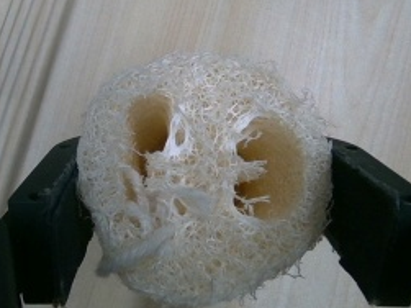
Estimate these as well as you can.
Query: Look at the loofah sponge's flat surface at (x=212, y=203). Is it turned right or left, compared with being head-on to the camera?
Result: right
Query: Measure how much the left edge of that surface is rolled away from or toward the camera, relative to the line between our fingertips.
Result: 6 degrees toward the camera
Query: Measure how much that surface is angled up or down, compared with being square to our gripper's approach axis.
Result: 31 degrees up
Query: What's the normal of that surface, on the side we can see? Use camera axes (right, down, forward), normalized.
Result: x=0.19, y=-0.19, z=-0.96
